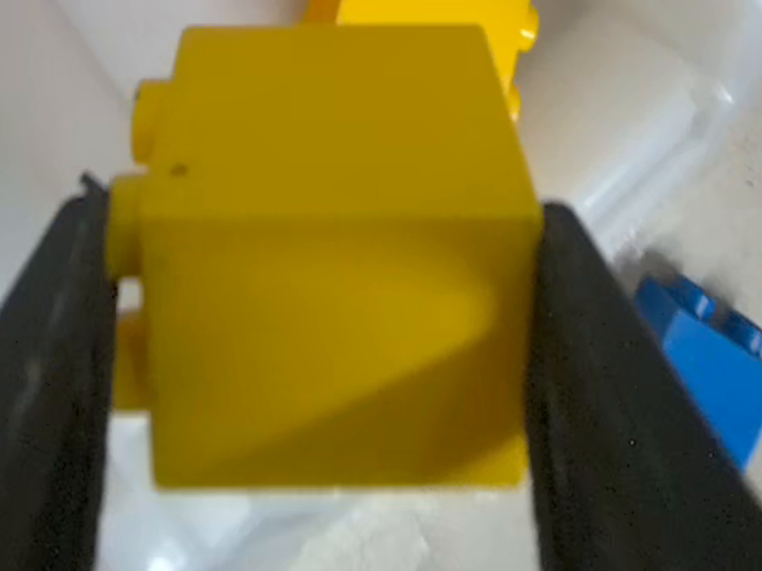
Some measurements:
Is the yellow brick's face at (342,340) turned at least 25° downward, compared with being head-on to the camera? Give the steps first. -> Normal (right, down, forward): x=0.01, y=0.58, z=-0.81
Result: Yes
